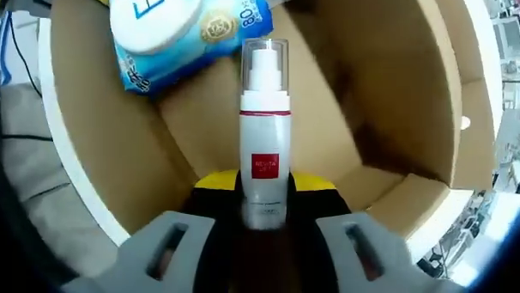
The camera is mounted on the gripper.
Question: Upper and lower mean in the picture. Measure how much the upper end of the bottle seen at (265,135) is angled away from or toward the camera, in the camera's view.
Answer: 14° toward

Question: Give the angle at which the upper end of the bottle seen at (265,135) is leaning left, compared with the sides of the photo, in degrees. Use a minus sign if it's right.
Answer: 1

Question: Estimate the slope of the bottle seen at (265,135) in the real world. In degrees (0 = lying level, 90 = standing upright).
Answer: 7°

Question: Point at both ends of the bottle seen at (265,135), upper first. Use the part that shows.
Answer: (263,39) and (265,229)

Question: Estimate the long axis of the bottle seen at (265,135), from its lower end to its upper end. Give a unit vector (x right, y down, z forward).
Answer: (-0.01, -0.97, -0.24)

